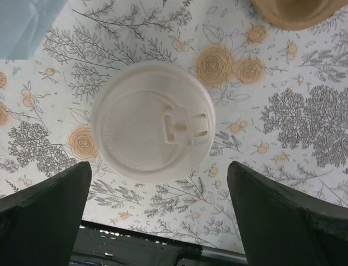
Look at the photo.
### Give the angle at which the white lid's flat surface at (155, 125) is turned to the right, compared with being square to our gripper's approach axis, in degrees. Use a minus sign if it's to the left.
1

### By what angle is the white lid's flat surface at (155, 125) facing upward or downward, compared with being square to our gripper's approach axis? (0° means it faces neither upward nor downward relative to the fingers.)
Up by 34 deg

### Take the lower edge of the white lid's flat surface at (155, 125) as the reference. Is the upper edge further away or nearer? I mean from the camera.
Nearer

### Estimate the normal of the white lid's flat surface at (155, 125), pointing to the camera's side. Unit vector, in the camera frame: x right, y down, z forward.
(0.07, 0.26, -0.96)

